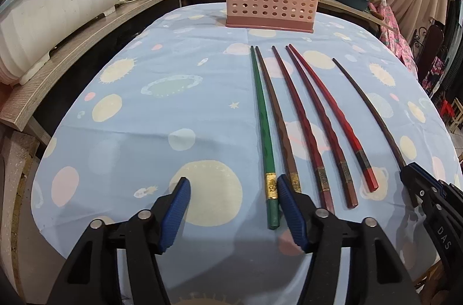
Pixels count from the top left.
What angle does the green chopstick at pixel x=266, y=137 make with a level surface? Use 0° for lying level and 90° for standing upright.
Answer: 0°.
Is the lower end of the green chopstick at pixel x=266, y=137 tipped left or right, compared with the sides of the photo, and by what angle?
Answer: 7° right.
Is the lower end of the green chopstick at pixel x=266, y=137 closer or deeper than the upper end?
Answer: Closer.
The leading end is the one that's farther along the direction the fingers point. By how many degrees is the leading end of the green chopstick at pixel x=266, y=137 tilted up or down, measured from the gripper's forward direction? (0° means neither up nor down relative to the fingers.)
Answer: 38° up.
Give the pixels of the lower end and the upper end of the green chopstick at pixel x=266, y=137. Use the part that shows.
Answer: x=274, y=229 and x=251, y=46
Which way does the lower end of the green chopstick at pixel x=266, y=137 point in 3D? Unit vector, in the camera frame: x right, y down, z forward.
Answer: [-0.01, 0.86, -0.51]
